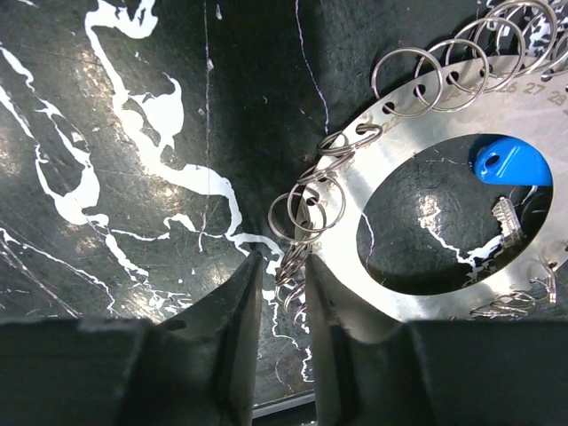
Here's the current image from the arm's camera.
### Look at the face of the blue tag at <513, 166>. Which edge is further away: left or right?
Right.

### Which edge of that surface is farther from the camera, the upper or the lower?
Lower.

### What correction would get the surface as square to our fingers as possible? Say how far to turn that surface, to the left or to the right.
Turn it left by 6 deg.

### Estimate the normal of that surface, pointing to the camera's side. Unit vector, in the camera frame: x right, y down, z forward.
x=0.10, y=0.58, z=-0.81

